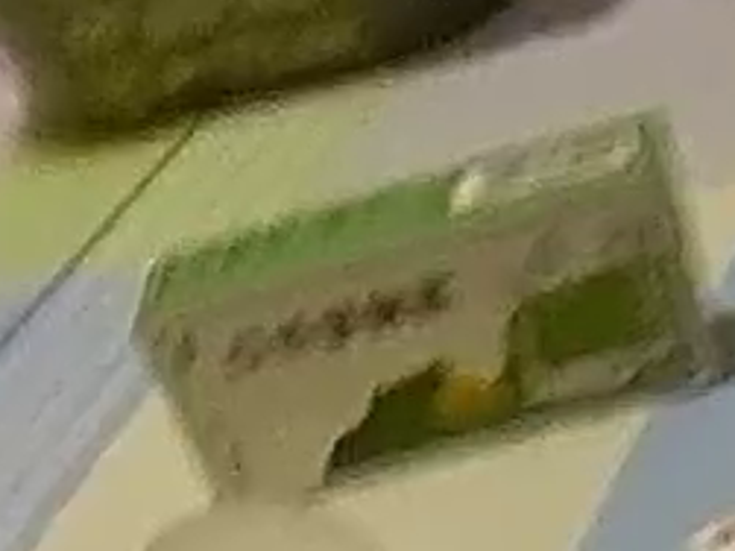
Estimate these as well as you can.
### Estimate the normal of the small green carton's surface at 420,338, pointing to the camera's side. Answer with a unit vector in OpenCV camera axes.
x=-0.05, y=0.41, z=-0.91

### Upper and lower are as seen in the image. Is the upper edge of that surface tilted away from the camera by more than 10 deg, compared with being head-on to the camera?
no

